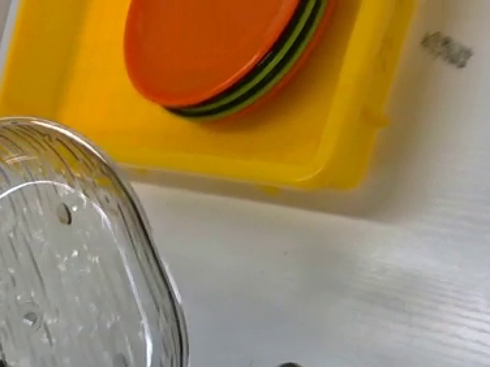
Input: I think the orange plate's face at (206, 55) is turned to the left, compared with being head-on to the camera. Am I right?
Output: Yes.
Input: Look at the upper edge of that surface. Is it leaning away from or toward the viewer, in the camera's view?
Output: Away from the viewer.
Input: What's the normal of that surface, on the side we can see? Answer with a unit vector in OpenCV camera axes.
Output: (-0.56, -0.33, -0.76)
